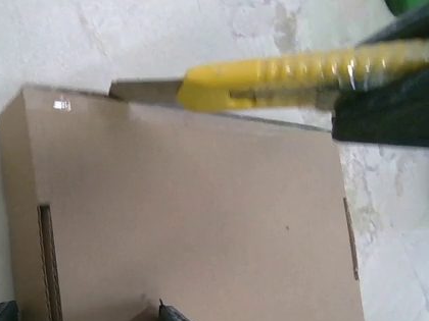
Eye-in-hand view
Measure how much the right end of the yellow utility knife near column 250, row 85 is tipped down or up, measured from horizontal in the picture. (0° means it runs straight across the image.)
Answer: 6 degrees up
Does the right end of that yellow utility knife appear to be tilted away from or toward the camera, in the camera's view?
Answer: toward the camera
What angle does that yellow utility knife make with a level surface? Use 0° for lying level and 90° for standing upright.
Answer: 61 degrees
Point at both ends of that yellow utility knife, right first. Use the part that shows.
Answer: column 428, row 66 and column 110, row 99
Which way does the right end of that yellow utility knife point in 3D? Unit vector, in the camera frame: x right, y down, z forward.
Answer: x=0.96, y=0.01, z=-0.28
